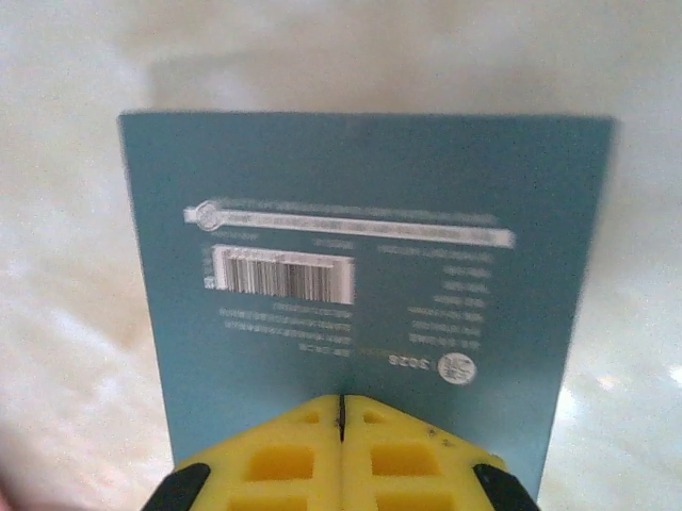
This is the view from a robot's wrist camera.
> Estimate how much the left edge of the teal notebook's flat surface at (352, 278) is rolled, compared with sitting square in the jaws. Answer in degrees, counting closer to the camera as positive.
-13
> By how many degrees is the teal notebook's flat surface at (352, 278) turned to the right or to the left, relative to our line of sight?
Left by 13 degrees
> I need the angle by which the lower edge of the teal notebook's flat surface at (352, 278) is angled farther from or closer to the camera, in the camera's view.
Farther by 21 degrees
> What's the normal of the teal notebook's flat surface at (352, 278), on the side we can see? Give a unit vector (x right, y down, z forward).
x=-0.23, y=0.29, z=-0.93
